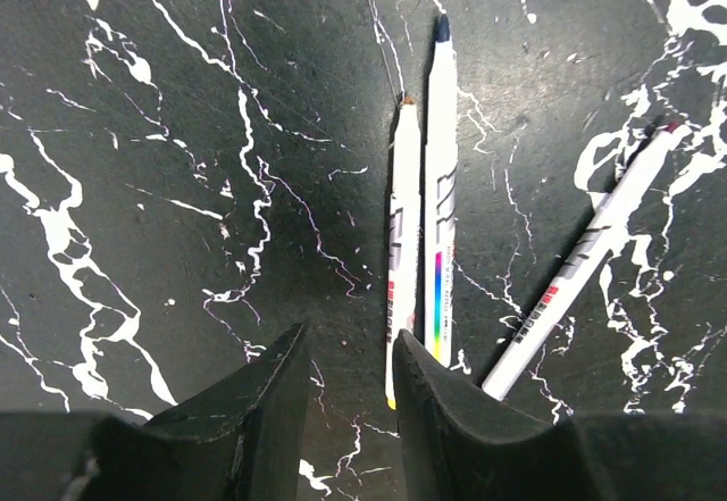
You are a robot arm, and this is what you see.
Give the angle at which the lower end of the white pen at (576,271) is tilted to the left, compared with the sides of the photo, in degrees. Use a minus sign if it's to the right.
34
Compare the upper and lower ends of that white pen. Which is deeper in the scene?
lower
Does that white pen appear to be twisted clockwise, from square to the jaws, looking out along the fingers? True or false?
true
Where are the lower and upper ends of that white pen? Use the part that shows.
(491,396) and (675,123)
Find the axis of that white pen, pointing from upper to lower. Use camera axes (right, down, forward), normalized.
[-0.35, 0.85, 0.40]
